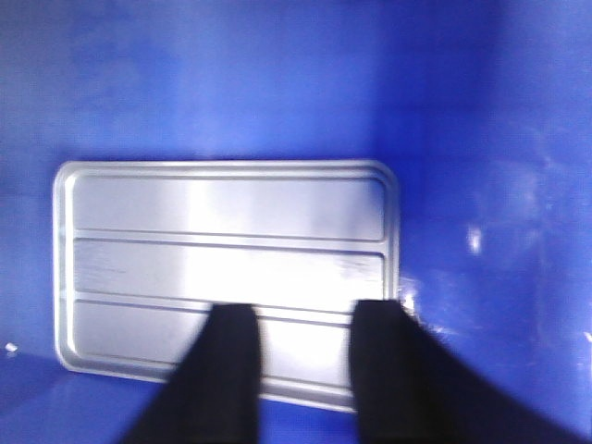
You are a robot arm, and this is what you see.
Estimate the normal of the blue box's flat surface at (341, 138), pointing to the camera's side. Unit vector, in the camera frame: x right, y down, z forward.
x=-0.28, y=0.04, z=-0.96
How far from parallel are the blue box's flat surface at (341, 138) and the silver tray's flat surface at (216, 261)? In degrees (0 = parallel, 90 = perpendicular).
1 degree.
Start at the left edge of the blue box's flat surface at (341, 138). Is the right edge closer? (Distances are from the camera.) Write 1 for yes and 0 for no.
1
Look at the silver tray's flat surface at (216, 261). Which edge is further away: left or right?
Left.
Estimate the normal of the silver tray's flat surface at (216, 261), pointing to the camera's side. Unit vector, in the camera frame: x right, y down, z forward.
x=-0.27, y=0.05, z=-0.96
